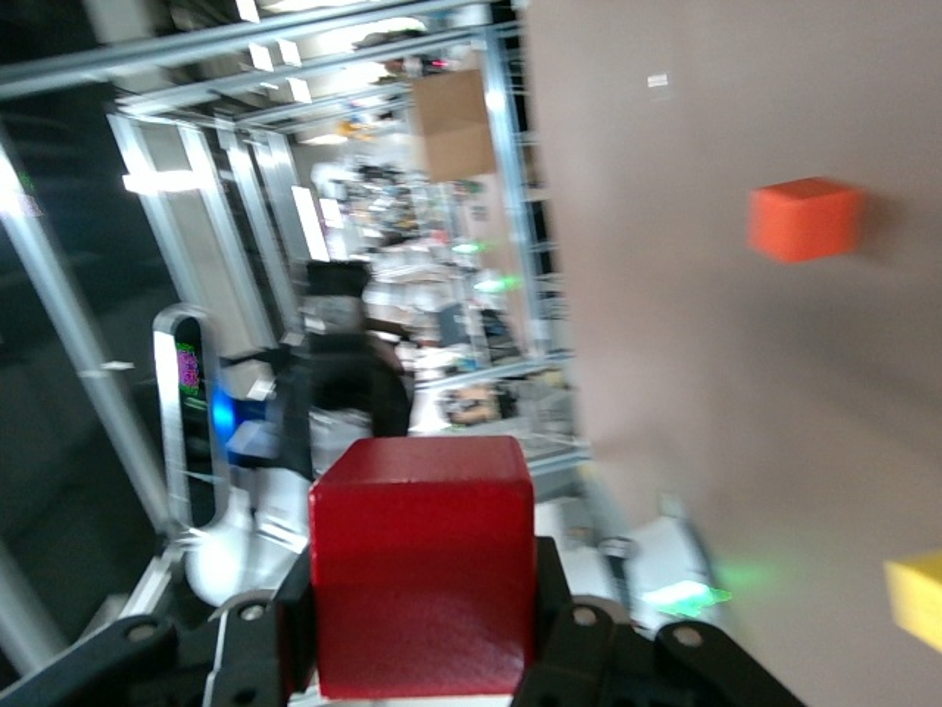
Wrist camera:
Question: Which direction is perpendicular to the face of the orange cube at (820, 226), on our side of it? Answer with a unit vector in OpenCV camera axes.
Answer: x=0.06, y=0.44, z=-0.89

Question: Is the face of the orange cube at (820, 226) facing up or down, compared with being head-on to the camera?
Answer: down

